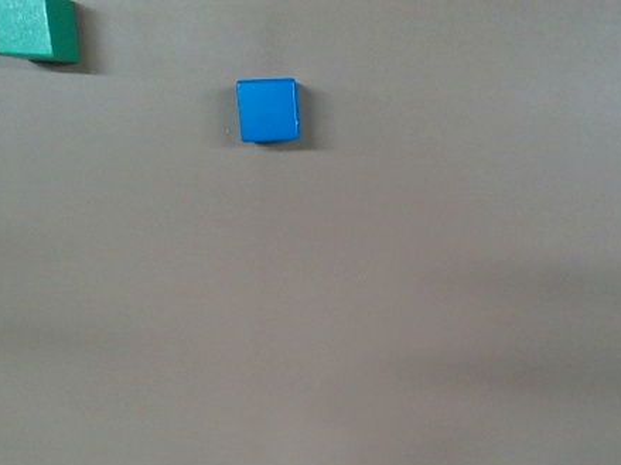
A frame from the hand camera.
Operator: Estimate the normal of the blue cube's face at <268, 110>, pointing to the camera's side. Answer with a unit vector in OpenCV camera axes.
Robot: [-0.07, 0.16, -0.99]
